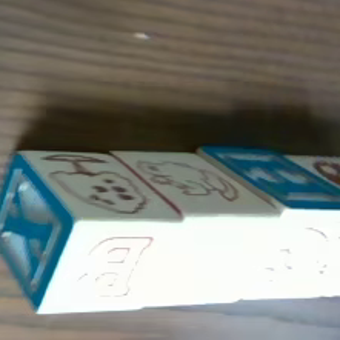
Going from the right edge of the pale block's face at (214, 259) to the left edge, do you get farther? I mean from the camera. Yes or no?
no
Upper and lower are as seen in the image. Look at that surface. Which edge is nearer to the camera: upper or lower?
upper
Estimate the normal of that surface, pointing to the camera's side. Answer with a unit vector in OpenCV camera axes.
x=0.63, y=0.50, z=-0.60
